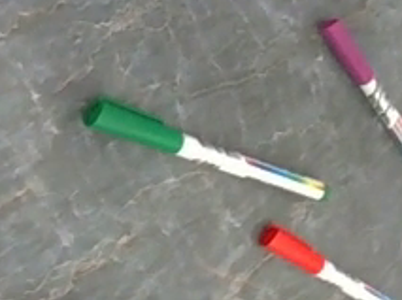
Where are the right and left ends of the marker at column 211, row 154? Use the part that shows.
column 324, row 195 and column 85, row 109
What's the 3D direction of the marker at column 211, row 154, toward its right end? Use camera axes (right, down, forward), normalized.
[0.72, 0.26, 0.64]
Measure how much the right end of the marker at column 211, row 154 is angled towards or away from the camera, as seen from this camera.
Away from the camera by 41°.
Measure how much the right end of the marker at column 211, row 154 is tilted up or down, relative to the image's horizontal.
Down by 20°.
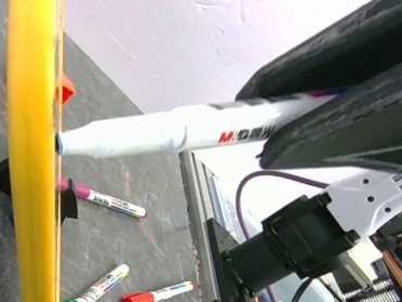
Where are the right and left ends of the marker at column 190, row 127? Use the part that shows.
column 350, row 102 and column 56, row 149
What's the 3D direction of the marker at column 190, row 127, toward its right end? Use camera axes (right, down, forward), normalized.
[0.85, -0.13, 0.51]
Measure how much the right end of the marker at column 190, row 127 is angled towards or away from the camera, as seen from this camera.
Away from the camera by 32°.
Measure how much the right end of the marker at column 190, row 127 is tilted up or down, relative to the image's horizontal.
Up by 9°.
